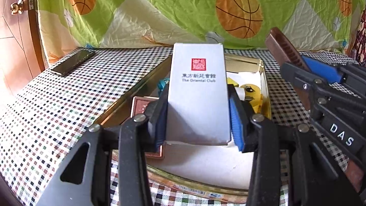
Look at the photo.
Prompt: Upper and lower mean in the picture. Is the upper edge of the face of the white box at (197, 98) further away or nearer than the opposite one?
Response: Further away.

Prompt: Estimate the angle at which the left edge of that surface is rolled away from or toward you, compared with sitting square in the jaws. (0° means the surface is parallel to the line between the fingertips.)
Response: Toward by 2°.

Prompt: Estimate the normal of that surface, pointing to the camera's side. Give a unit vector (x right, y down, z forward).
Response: [-0.05, -0.29, -0.96]

